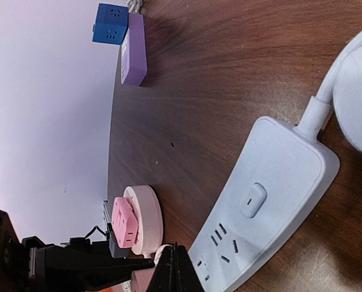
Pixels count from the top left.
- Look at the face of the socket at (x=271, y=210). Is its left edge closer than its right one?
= No
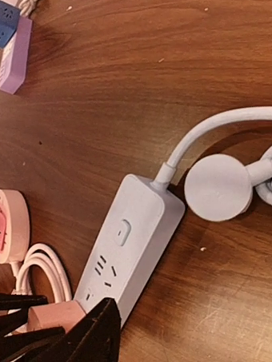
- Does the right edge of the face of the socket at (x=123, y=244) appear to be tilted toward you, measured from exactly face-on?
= Yes
